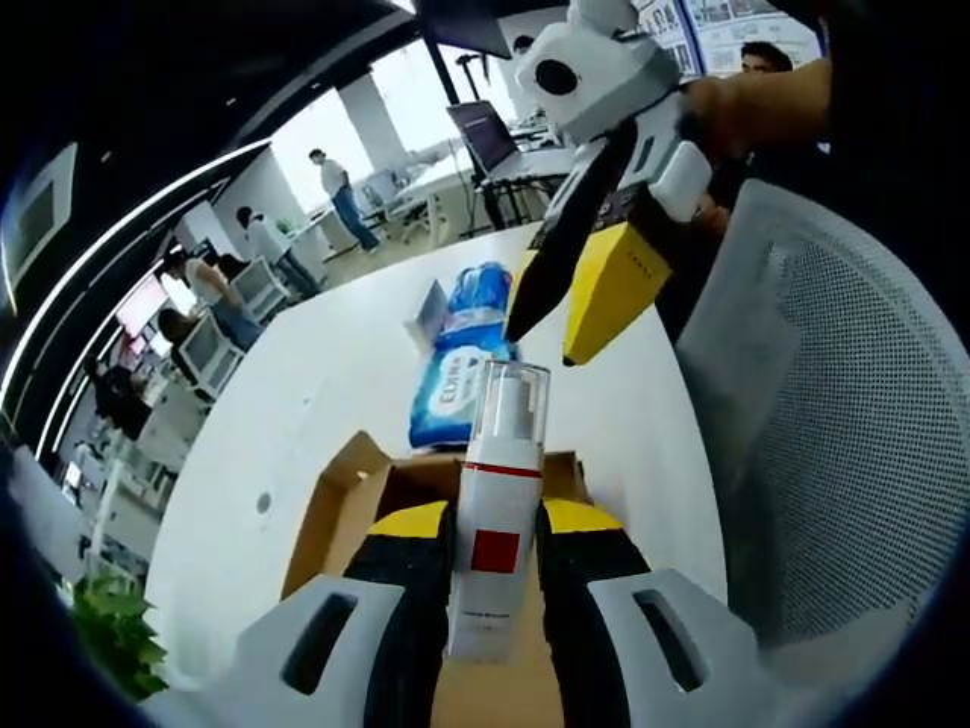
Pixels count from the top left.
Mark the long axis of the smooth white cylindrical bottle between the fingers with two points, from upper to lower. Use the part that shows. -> <514, 360> and <476, 663>
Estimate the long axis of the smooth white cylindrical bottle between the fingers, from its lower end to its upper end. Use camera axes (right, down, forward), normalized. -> x=0.13, y=-0.92, z=0.38
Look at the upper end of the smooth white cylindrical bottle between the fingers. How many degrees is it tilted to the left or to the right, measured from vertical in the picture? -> right by 7 deg
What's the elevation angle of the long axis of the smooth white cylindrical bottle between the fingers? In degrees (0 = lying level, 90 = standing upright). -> 19 deg
